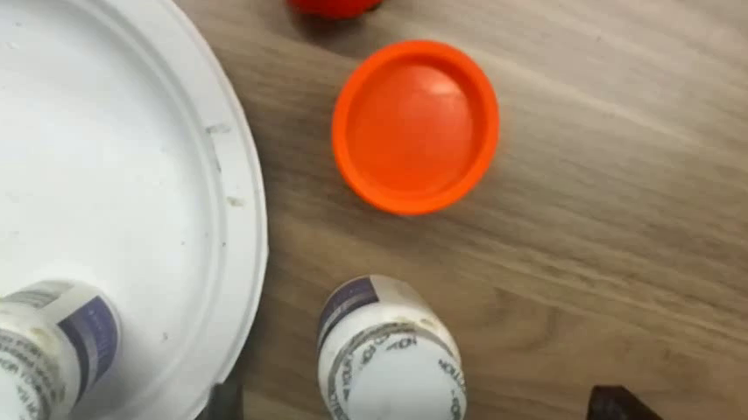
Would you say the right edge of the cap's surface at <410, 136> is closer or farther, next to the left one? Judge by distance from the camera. farther
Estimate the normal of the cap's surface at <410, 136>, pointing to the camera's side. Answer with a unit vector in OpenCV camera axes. [0.09, 0.10, -0.99]
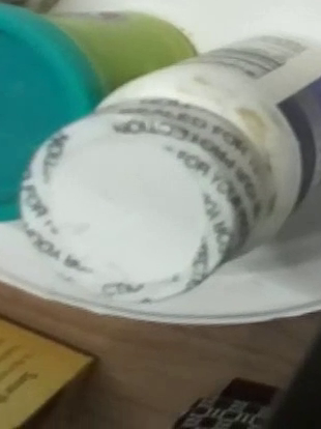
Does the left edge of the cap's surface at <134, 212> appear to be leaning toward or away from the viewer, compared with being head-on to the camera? away
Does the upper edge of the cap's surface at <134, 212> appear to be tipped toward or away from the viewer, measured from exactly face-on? toward
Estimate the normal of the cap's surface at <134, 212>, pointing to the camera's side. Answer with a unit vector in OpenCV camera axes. [-0.44, 0.36, -0.82]
